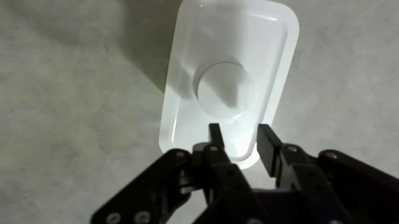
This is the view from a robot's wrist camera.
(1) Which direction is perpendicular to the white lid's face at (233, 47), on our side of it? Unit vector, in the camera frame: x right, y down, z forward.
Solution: [0.06, 0.17, -0.98]
